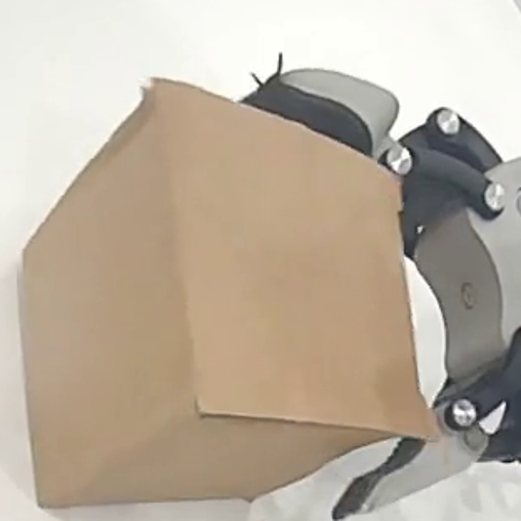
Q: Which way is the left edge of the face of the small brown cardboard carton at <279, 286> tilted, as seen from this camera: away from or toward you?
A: toward me
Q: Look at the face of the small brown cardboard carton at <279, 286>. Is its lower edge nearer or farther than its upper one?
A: nearer
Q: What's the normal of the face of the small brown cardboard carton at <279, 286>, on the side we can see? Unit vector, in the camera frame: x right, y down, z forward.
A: [0.51, -0.45, -0.73]
